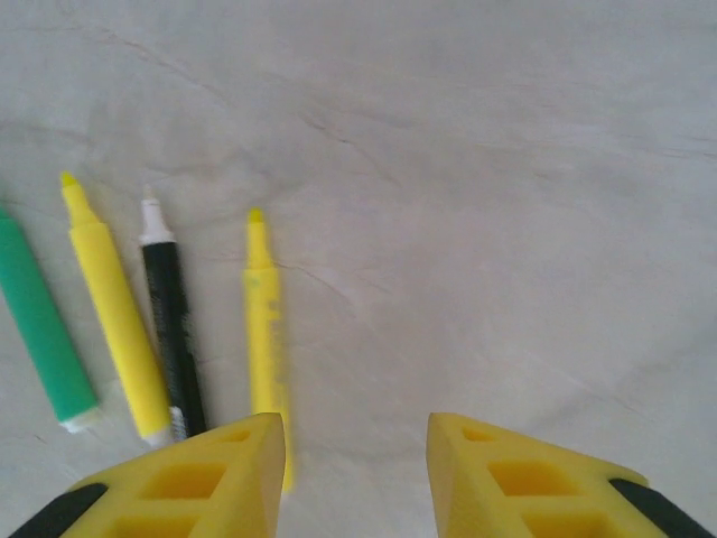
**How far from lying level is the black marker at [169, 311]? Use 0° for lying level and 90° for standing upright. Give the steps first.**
Ends: lower [192, 436]; upper [148, 187]
Axis, upper to lower (right, down, forward): [0.21, 0.98, -0.07]
Up: [-0.06, -0.02, -1.00]
Result: 2°

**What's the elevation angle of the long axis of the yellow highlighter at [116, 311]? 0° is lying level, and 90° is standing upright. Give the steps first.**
Ends: upper [67, 172]; lower [163, 444]
Axis, lower to upper (right, down, forward): [-0.36, -0.93, 0.05]
Up: [-0.06, -0.02, -1.00]
Result: 1°

